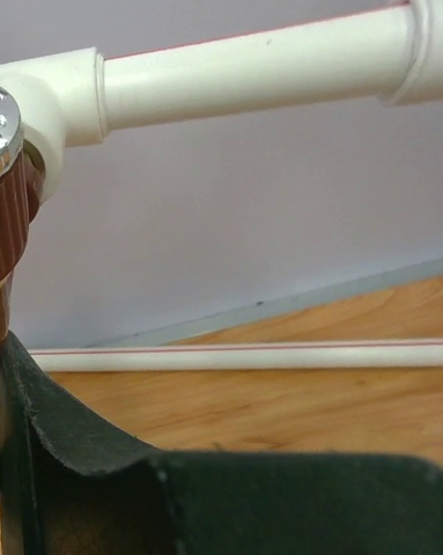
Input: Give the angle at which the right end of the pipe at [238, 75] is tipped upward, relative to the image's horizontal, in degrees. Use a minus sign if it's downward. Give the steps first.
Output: Ends: right [413, 49]; left [104, 94]
Result: 8
